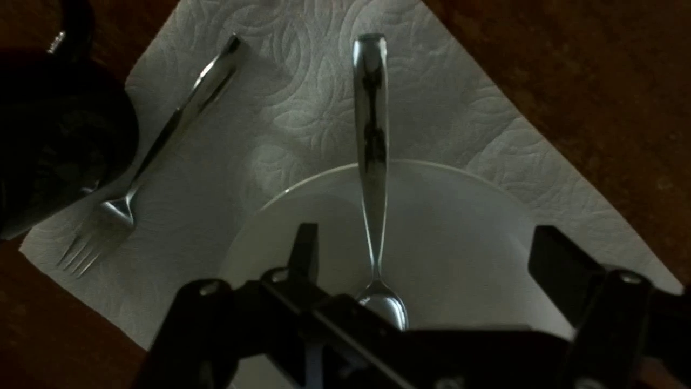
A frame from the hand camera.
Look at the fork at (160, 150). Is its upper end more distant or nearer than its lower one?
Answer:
Nearer.
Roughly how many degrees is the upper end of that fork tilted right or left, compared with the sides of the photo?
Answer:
Right by 36°.
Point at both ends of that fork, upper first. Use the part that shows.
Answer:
(240, 39) and (71, 274)
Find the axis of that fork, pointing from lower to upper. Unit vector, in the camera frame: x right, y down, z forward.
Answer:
x=0.65, y=-0.71, z=-0.26
